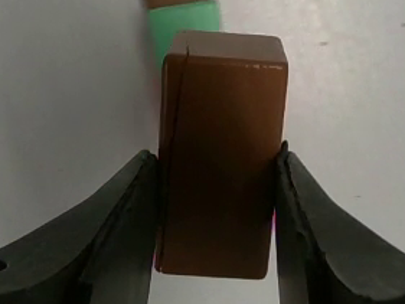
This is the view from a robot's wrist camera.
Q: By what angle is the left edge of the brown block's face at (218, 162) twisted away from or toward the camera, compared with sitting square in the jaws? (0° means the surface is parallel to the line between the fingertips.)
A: 0°
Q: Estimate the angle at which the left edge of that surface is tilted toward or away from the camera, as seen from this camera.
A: 2° away
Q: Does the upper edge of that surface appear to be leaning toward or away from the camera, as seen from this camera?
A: toward
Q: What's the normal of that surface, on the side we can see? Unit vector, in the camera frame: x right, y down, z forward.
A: [-0.07, 0.41, -0.91]
